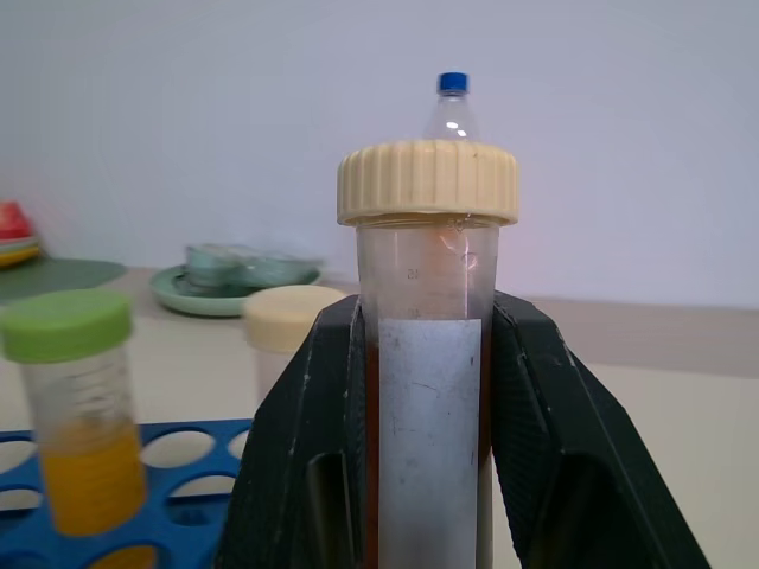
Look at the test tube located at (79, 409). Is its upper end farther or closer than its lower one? Closer.
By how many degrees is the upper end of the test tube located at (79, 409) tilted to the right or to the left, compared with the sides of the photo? 8° to the left.
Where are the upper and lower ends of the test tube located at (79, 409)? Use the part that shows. (64, 291) and (96, 534)
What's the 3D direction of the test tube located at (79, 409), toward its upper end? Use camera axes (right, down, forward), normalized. (0.06, -0.96, -0.27)
